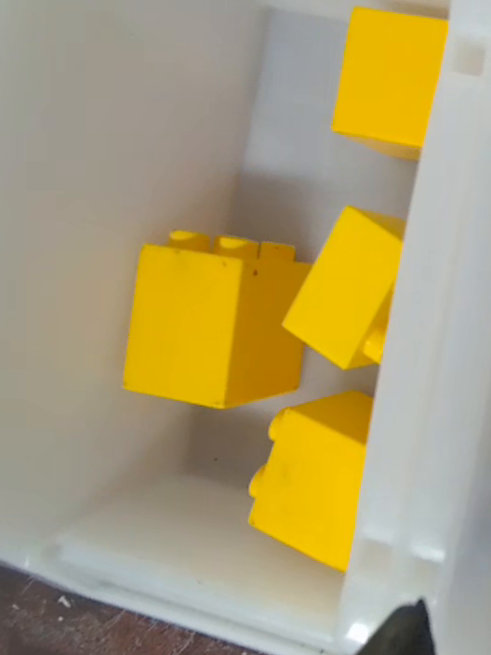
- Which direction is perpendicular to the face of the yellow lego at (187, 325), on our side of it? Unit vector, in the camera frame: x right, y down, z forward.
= [-0.62, 0.05, -0.78]
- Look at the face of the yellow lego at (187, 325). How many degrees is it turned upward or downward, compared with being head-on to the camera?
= Downward by 3 deg
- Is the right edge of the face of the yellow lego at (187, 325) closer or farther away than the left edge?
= Closer
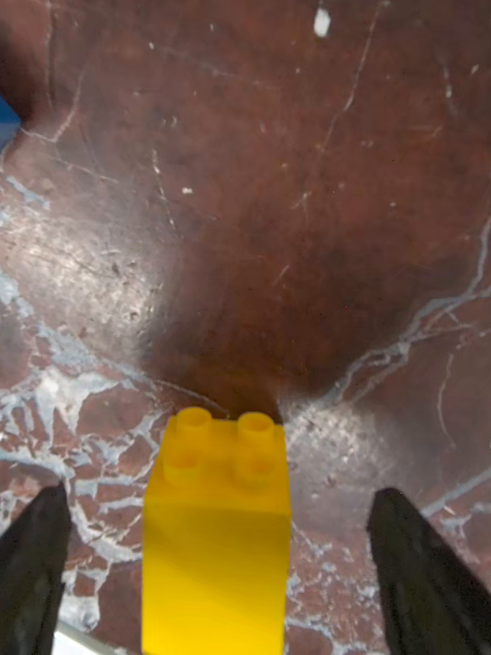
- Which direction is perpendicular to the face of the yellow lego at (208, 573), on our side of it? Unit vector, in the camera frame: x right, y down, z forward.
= [-0.03, 0.37, -0.93]
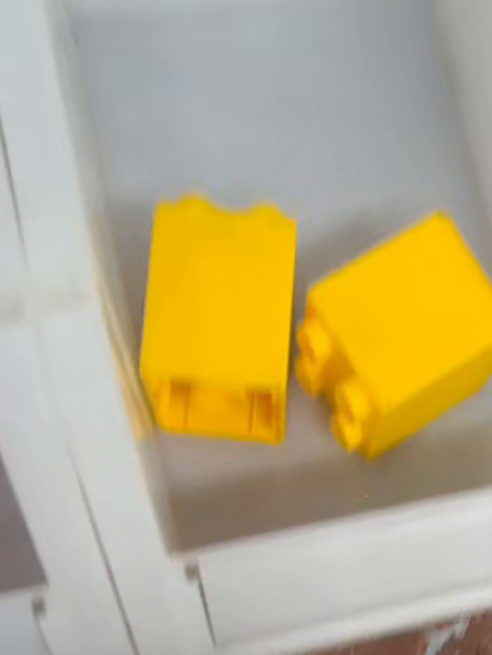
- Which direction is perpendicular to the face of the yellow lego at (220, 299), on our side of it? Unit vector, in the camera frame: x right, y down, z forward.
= [-0.01, -0.46, -0.89]
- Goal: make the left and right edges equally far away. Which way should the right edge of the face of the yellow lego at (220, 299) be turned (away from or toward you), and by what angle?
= Turn it away from me by 2 deg
